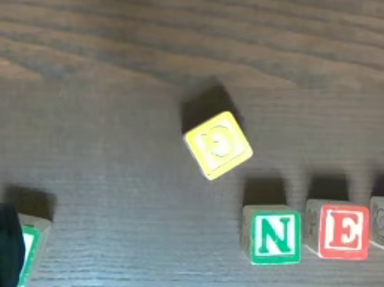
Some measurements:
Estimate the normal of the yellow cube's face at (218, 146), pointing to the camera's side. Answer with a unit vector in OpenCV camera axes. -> [0.05, 0.05, -1.00]
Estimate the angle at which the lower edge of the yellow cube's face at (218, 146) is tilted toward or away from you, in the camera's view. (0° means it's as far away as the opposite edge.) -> 3 degrees away
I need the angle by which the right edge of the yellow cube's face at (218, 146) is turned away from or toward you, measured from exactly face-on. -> 6 degrees away
